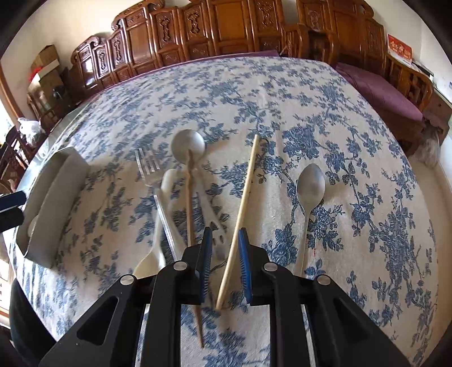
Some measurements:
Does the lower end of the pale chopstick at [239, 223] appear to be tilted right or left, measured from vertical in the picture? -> left
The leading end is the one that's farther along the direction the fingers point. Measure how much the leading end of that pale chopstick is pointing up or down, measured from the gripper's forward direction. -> up by 45°
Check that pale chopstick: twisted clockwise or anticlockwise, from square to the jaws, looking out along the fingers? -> clockwise
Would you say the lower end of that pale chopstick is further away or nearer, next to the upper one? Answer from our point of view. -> nearer
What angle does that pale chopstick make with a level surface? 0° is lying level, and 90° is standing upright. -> 1°
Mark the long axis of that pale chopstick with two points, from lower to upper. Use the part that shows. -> [217, 310] and [257, 134]
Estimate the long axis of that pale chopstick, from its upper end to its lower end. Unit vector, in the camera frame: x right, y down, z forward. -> [-0.23, 0.82, -0.53]
